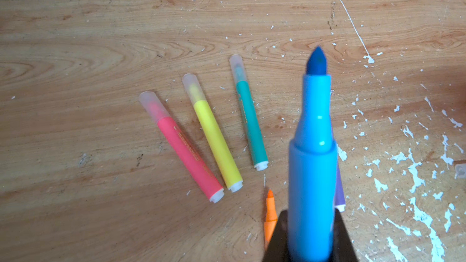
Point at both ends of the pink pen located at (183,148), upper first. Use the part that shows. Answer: (144,92) and (219,200)
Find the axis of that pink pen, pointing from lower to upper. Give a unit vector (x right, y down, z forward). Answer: x=-0.59, y=-0.74, z=0.33
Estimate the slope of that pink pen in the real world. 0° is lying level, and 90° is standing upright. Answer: 1°
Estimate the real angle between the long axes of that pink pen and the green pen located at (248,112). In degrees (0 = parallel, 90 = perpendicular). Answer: 24°
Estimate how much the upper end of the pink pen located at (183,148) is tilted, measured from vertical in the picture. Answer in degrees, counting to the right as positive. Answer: -35
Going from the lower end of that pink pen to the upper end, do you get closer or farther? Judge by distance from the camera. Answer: Farther
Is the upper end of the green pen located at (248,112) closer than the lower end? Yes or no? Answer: No
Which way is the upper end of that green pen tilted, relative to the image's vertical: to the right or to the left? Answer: Left
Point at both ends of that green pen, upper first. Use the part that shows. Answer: (234,54) and (263,170)
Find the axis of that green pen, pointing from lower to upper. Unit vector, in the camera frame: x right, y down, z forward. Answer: x=-0.22, y=-0.92, z=0.32
